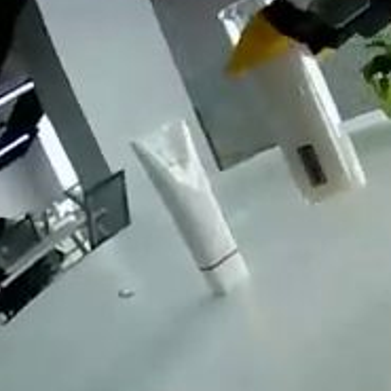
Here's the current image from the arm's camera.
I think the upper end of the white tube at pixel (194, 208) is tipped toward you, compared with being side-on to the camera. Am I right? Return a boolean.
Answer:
True
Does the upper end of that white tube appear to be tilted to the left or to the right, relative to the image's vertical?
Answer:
Left
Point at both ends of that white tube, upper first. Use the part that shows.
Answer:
(157, 128) and (232, 289)
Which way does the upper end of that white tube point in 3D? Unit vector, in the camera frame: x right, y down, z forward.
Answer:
x=-0.42, y=-0.90, z=-0.13
